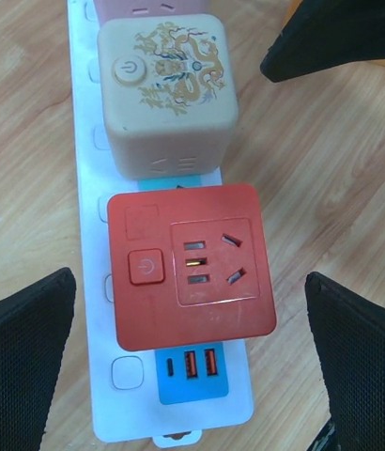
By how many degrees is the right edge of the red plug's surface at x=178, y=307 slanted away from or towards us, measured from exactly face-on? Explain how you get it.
Normal (right, down, forward): (0.10, -0.23, -0.97)
Result: 4° away

